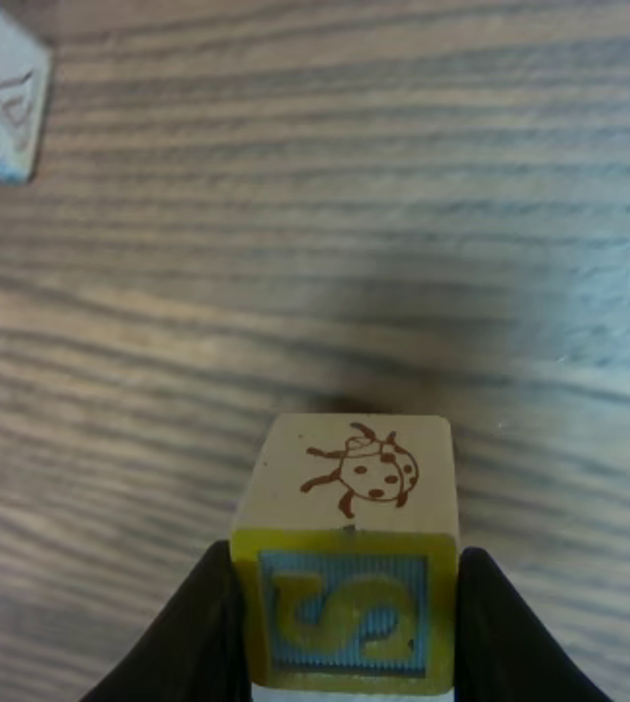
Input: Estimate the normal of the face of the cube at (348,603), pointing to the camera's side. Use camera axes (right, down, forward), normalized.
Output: x=-0.11, y=0.23, z=-0.97
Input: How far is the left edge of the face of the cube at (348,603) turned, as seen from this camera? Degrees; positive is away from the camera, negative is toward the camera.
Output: 4
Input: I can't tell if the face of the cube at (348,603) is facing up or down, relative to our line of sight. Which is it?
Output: Down.
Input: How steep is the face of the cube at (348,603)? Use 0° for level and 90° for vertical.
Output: 17°.
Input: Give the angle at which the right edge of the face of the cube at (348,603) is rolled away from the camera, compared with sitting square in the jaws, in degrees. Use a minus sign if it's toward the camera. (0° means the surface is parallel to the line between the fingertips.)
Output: -1
